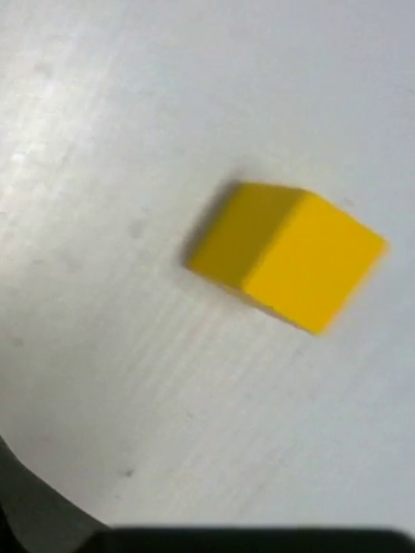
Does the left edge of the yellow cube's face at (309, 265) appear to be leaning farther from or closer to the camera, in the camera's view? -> Closer
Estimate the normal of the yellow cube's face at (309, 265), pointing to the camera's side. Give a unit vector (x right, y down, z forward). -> x=0.47, y=0.22, z=-0.86
